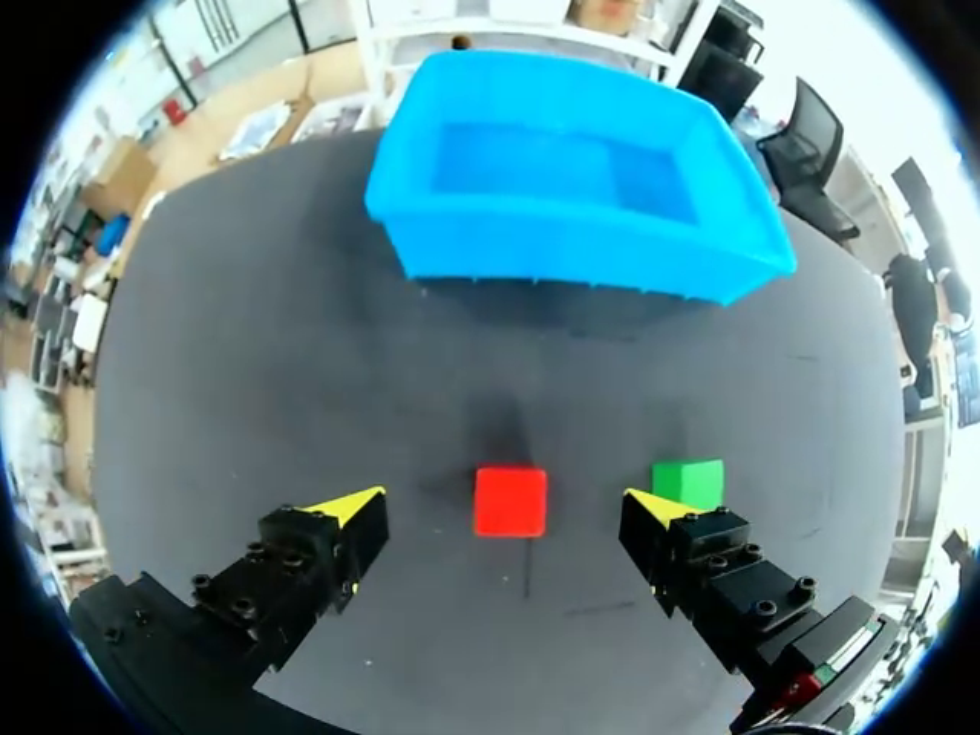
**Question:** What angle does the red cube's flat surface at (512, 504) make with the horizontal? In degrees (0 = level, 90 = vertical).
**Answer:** 1 deg

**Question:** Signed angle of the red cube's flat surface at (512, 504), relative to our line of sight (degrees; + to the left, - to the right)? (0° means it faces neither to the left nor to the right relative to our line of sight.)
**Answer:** -5

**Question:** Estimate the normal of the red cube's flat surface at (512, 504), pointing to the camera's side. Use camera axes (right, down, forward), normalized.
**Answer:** (0.02, -0.21, -0.98)

